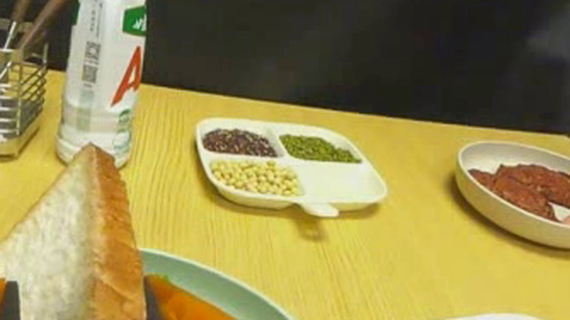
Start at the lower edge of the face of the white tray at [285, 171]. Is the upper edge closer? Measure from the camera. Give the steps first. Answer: Normal (right, down, forward): x=0.24, y=-0.87, z=-0.43
Result: Nope
